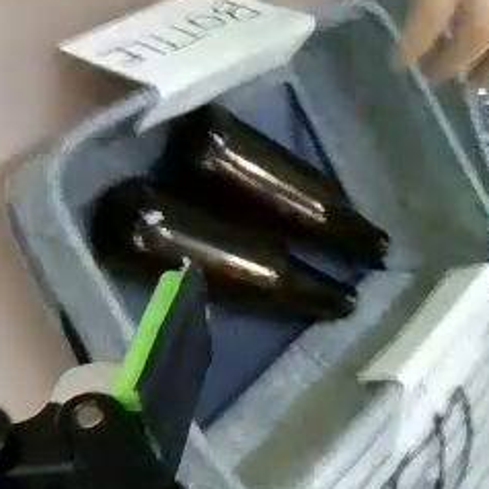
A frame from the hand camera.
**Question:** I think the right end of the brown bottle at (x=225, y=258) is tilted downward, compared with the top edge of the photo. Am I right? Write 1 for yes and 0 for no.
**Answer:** 1

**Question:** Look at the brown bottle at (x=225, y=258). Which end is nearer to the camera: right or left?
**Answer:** left

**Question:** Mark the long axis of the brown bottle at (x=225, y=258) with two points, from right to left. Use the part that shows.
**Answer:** (x=352, y=311) and (x=98, y=201)

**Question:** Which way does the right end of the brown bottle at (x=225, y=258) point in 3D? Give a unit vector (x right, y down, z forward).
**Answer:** [0.72, 0.33, 0.62]

